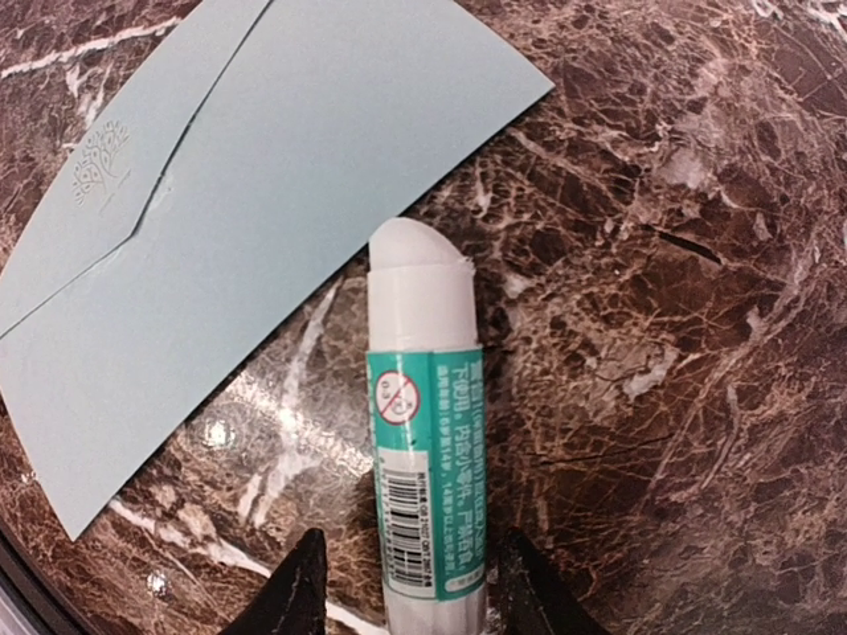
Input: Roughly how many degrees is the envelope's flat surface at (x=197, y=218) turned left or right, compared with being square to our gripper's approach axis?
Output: 12° left.
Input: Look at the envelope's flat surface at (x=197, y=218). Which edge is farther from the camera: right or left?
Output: Left.
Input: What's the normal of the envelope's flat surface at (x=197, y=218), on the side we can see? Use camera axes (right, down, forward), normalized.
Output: x=-0.17, y=-0.01, z=-0.98
